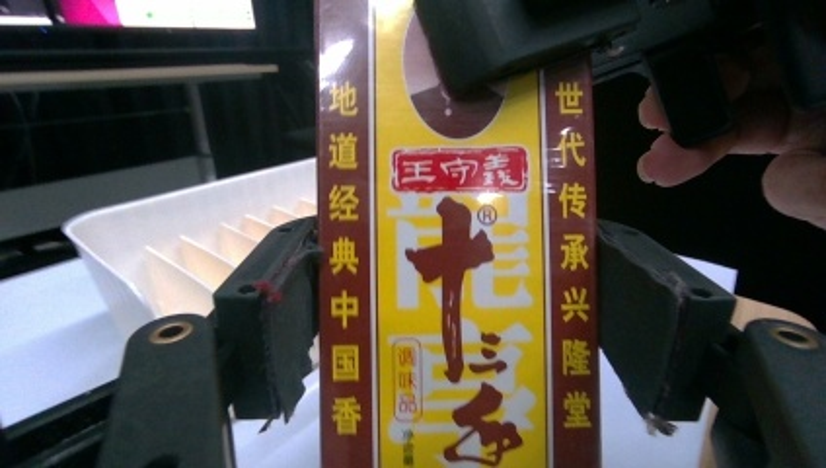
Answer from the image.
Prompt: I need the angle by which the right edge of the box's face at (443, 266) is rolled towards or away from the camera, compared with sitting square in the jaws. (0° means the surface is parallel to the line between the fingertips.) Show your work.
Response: Normal (right, down, forward): x=-0.03, y=-0.02, z=-1.00
Line between the fingertips: x=1.00, y=0.00, z=0.00
Result: 2 degrees towards.

